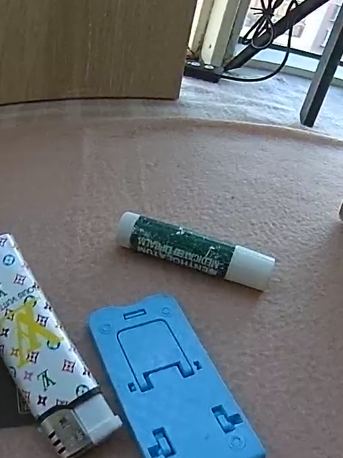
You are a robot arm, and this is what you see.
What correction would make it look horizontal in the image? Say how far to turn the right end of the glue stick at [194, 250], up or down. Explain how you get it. Ends: right [271, 276]; left [117, 227]
Result: Turn it up by 18 deg.
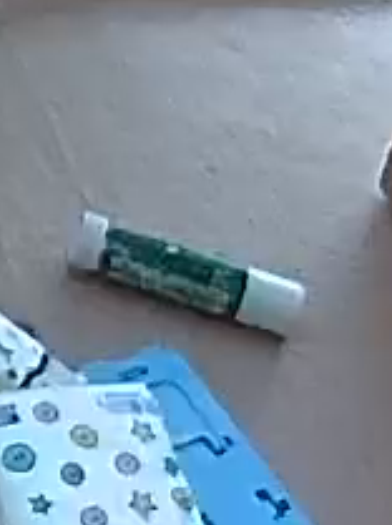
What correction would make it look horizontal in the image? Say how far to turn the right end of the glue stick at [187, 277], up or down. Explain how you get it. Ends: right [302, 314]; left [71, 240]
Result: Turn it up by 18 deg.
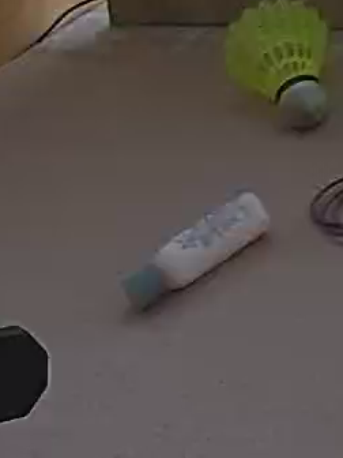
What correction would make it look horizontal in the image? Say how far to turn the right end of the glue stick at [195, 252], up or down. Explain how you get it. Ends: right [263, 206]; left [127, 299]
Result: Turn it down by 35 deg.
